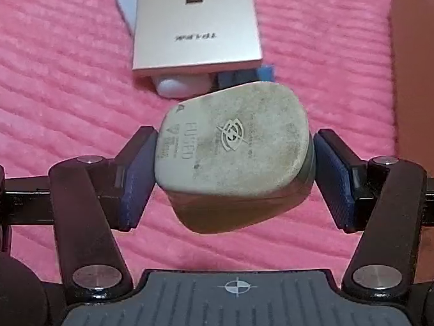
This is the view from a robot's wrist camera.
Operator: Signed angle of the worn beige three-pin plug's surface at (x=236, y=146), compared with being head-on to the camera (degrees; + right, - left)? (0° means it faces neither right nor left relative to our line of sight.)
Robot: -15
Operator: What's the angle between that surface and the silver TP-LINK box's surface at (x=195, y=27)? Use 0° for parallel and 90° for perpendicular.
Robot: 12 deg
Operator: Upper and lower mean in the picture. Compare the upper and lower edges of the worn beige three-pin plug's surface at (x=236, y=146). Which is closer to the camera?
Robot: the lower edge
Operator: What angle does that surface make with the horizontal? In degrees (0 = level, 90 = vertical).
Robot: 27 deg
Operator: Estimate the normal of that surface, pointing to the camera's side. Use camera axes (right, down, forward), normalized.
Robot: (-0.26, -0.45, -0.85)
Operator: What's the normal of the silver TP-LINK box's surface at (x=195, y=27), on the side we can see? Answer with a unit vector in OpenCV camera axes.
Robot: (-0.06, -0.44, -0.89)
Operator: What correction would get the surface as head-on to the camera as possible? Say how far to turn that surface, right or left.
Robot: turn it right by 7 deg
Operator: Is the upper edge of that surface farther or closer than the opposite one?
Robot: farther
